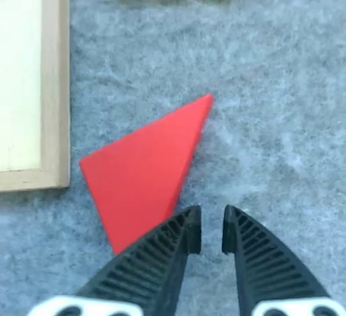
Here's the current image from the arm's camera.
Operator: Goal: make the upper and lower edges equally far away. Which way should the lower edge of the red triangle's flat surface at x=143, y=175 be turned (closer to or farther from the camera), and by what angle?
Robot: turn it 7° farther from the camera
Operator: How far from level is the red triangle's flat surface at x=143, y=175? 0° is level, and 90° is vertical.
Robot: 2°
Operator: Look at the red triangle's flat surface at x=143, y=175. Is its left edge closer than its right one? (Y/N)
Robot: N
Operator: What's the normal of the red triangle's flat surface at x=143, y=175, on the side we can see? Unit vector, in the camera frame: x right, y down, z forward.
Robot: [-0.23, -0.18, -0.96]
